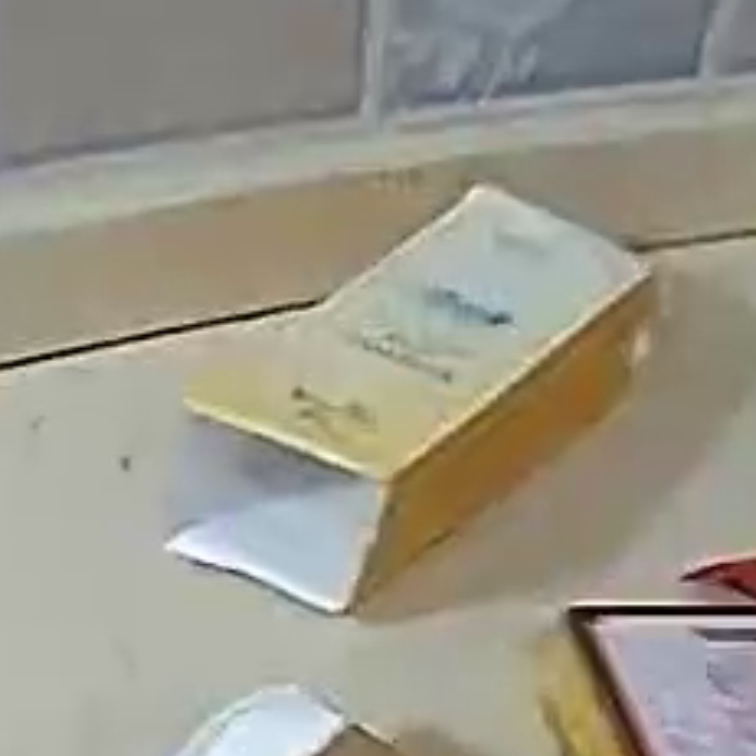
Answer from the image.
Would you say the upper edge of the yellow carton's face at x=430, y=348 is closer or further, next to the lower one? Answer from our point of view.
further
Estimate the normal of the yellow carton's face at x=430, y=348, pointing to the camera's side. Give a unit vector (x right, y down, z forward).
(0.07, -0.80, -0.60)
